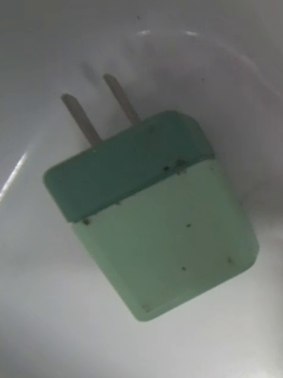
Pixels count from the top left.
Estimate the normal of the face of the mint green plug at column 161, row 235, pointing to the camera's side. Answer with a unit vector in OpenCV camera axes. (-0.31, 0.05, -0.95)
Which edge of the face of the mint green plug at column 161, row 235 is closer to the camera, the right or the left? The right edge
